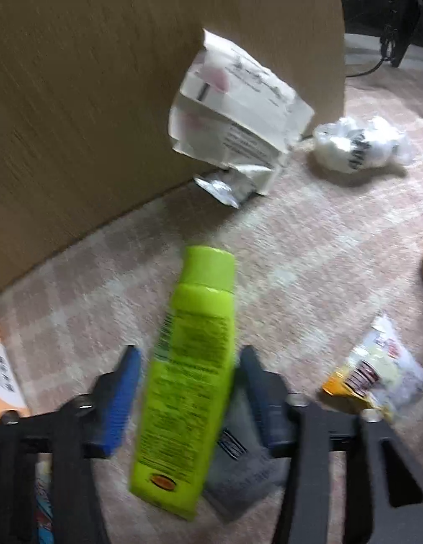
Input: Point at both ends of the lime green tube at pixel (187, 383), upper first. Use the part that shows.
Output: (210, 247) and (161, 515)
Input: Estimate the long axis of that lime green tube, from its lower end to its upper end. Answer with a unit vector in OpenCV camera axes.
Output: x=0.16, y=-0.96, z=0.23
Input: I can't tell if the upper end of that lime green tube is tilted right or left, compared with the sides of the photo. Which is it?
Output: Right.
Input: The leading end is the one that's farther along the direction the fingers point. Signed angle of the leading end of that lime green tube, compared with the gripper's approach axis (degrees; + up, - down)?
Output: 65
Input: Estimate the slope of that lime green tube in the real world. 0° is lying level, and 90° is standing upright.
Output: 3°.
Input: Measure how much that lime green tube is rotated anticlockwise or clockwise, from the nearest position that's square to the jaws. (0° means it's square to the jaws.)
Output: Clockwise by 11°.
